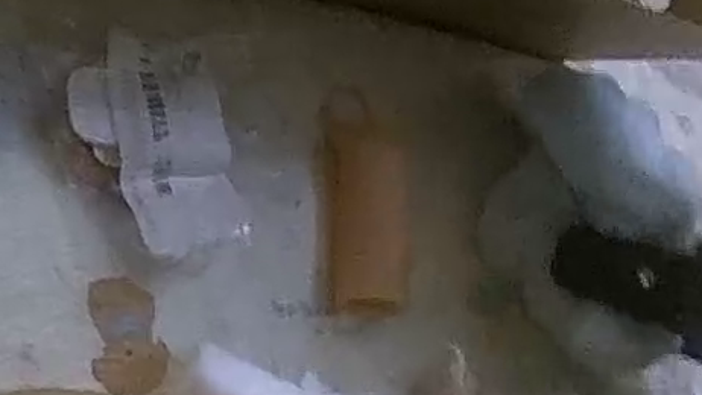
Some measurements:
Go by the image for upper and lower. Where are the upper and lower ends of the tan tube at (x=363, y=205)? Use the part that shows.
(x=360, y=91) and (x=361, y=319)

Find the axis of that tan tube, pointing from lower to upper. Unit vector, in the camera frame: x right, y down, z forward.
[0.00, -0.89, 0.46]

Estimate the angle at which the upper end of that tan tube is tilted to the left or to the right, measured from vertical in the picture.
0°

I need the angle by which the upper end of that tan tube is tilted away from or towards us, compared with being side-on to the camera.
away by 27°

